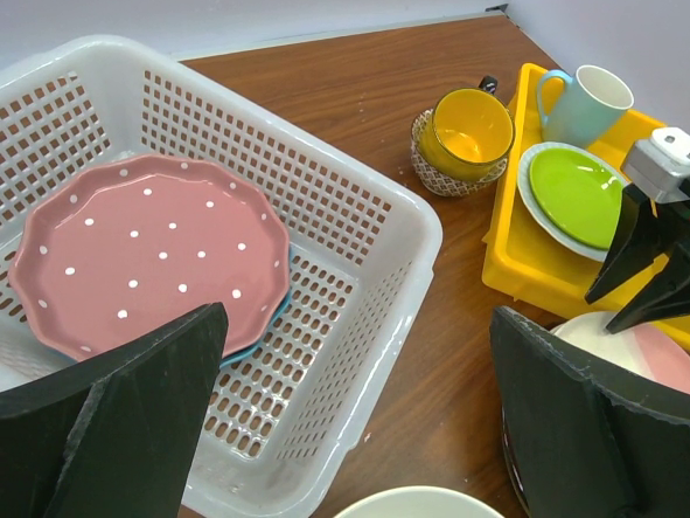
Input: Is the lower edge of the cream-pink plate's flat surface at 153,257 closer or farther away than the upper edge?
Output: closer
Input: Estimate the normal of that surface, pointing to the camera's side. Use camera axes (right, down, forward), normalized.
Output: x=0.25, y=-0.48, z=-0.84
